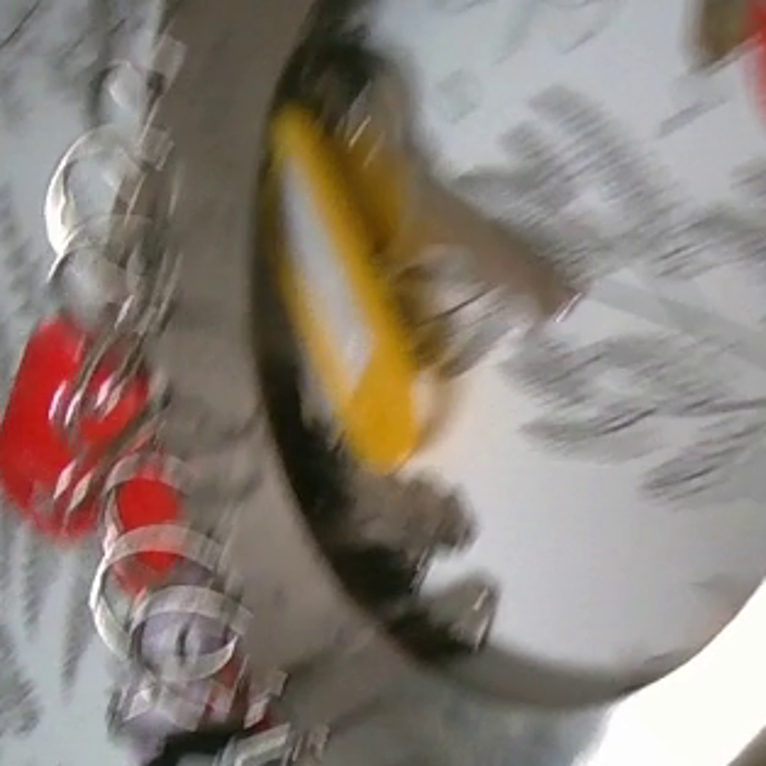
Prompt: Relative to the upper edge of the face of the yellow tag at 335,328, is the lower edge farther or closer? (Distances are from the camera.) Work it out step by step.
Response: Normal (right, down, forward): (-0.81, 0.13, -0.57)
Result: Farther

